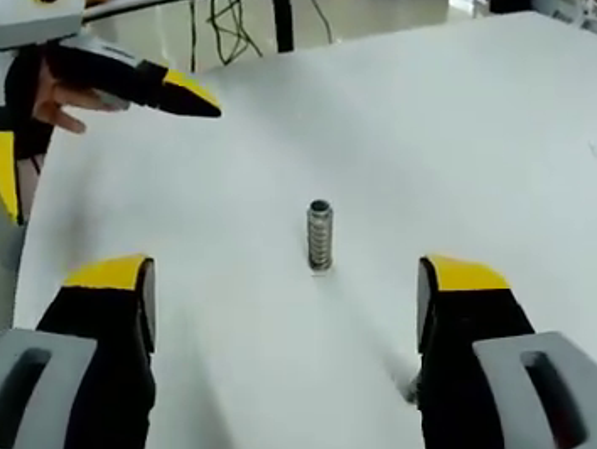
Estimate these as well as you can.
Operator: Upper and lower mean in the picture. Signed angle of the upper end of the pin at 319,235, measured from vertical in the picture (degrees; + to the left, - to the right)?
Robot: -1
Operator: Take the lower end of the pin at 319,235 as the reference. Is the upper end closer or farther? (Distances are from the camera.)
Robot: Closer
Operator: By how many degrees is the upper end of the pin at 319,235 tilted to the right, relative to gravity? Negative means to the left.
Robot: -1
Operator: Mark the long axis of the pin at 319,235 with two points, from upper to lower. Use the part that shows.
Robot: 320,199 and 319,271
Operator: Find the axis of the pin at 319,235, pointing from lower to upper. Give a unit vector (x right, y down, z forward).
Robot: x=-0.03, y=-0.70, z=-0.72
